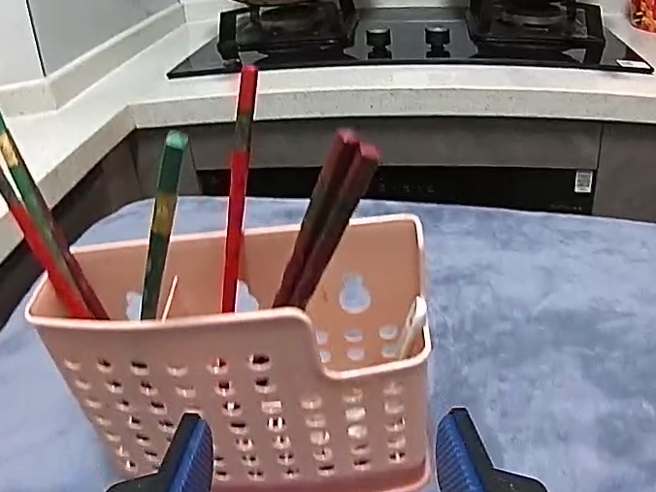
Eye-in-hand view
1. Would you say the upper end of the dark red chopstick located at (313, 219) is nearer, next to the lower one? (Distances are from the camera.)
yes
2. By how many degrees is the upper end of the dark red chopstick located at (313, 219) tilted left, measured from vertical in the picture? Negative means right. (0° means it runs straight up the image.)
-22
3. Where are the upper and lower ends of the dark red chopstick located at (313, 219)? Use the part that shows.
(350, 130) and (277, 307)
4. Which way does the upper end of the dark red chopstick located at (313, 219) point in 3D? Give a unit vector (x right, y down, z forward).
[0.32, -0.72, -0.62]
